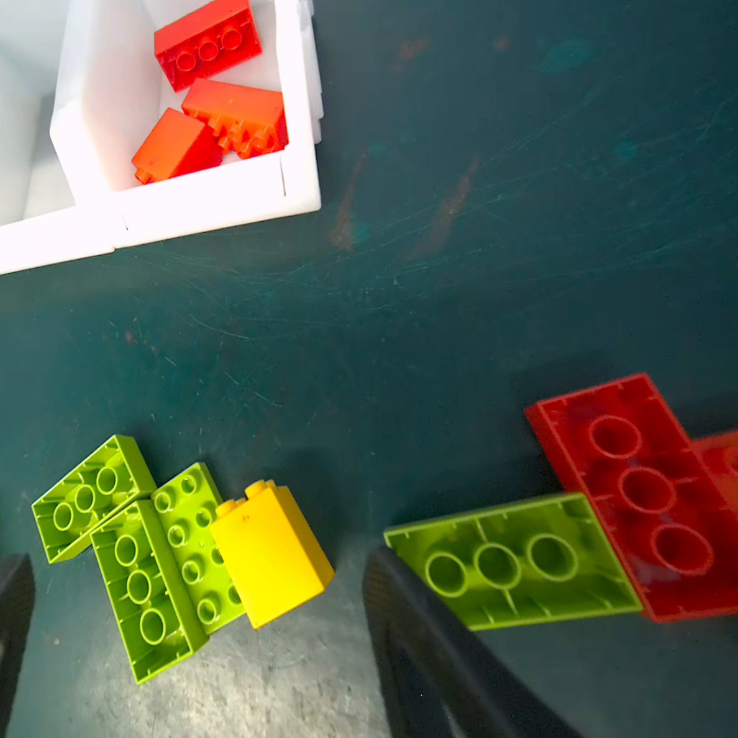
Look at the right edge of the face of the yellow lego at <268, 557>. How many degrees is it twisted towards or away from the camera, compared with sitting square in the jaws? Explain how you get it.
Normal (right, down, forward): [0.03, -0.26, -0.96]
Line between the fingertips: [0.91, -0.02, 0.42]
Result: Towards by 22°

